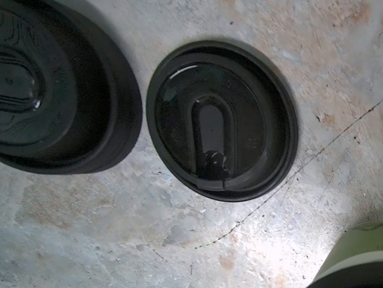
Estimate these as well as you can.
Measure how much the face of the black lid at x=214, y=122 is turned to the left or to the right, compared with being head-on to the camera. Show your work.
Normal (right, down, forward): [-0.50, -0.01, -0.86]
Result: 27° left
